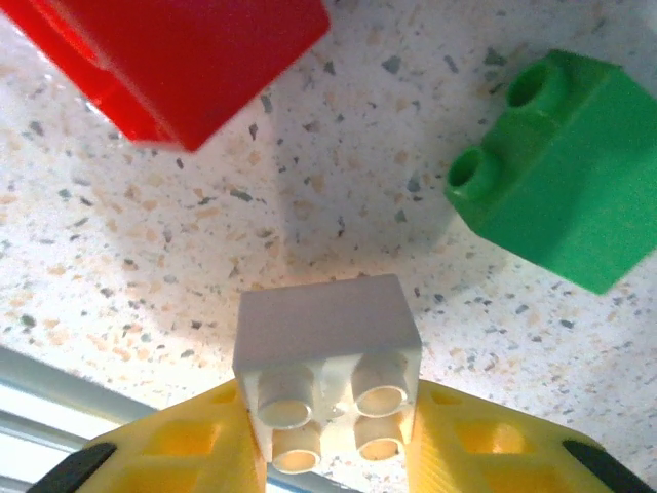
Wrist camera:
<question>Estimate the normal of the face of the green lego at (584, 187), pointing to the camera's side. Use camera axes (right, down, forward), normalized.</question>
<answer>(0.12, 0.56, -0.82)</answer>
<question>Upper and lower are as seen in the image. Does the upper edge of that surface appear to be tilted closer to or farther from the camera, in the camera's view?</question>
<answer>Closer</answer>
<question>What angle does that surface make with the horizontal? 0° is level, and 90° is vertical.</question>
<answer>1°</answer>
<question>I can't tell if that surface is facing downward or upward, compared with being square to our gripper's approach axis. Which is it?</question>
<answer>Down</answer>
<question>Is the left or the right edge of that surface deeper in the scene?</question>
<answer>Right</answer>
